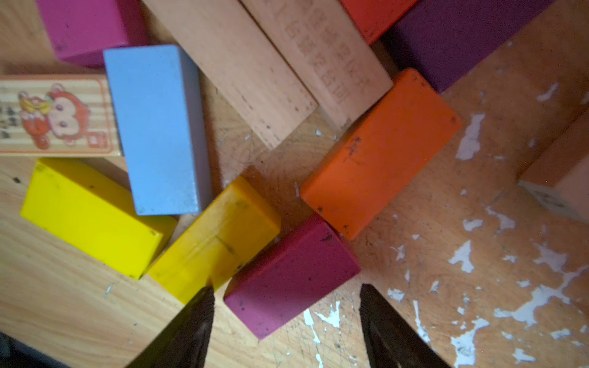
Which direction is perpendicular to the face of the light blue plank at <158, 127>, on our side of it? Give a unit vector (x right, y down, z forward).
(0.04, 0.28, -0.96)
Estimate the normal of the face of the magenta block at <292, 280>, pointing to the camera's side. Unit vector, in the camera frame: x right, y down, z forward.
(-0.01, 0.31, -0.95)
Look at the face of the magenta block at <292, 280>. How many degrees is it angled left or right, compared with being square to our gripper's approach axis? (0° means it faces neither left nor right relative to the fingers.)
2 degrees left.
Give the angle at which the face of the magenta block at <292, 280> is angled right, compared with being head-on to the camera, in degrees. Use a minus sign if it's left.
-2
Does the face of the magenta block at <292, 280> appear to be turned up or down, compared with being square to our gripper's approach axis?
Up.
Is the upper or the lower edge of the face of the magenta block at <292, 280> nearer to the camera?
Upper.
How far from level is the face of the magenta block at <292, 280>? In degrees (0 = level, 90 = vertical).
3 degrees.
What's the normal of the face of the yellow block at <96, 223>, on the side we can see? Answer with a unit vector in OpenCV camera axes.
(-0.01, 0.26, -0.97)
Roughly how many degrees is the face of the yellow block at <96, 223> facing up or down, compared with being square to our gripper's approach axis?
13 degrees up.
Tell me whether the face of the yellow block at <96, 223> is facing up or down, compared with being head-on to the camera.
Down.
